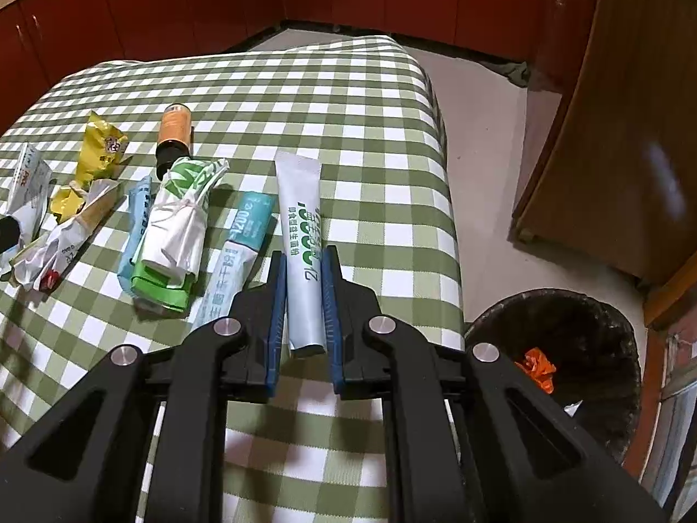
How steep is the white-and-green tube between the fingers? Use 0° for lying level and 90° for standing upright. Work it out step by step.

Ends: upper (297, 151); lower (309, 356)
Axis, lower to upper (right, down, forward): (-0.13, -0.85, 0.51)
Up: (0.02, -0.53, -0.85)
Result: 1°

